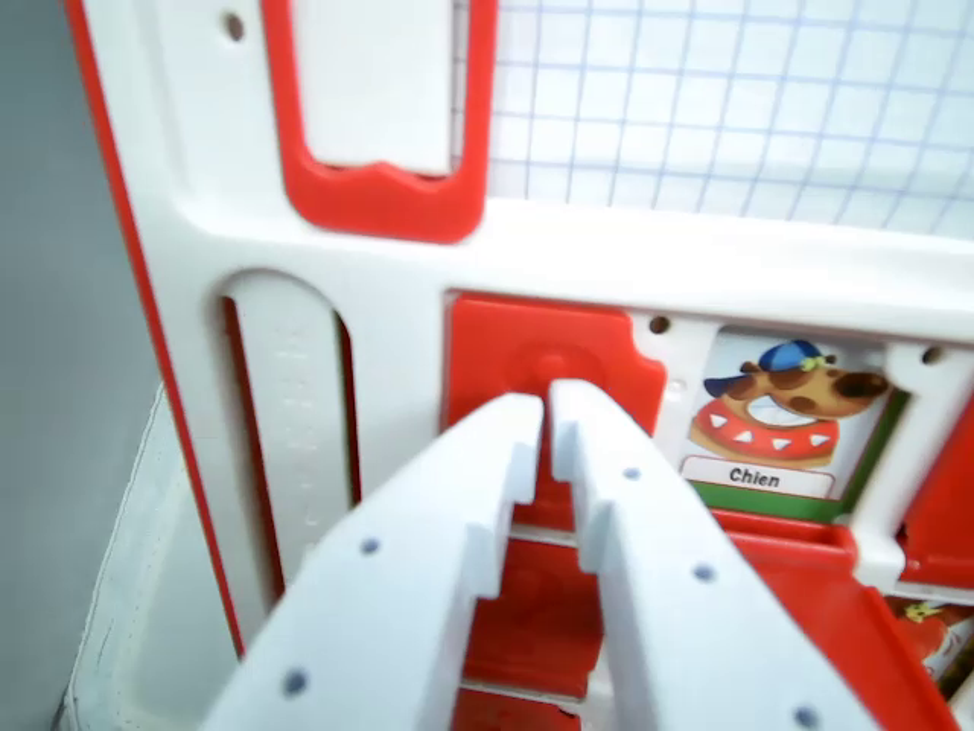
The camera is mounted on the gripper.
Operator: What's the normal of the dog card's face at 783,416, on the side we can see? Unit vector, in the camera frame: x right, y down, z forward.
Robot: x=-0.16, y=0.48, z=-0.86
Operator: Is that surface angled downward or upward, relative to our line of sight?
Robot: Down
